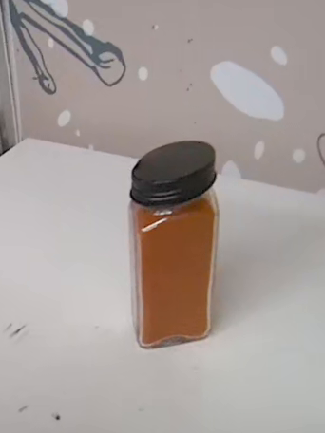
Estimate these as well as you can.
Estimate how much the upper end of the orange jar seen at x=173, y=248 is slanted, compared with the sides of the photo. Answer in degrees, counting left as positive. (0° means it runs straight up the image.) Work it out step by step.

Ends: upper x=177, y=141; lower x=170, y=345
Result: -2

